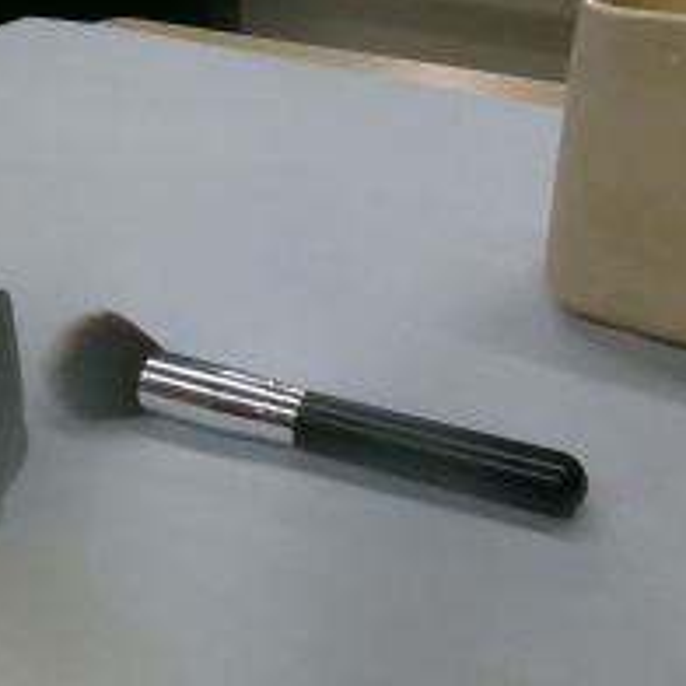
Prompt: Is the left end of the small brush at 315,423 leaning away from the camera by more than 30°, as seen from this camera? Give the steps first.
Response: Ends: left 54,354; right 584,492
Axis, right to left (right, down, forward): [-0.95, -0.21, 0.24]
Result: no

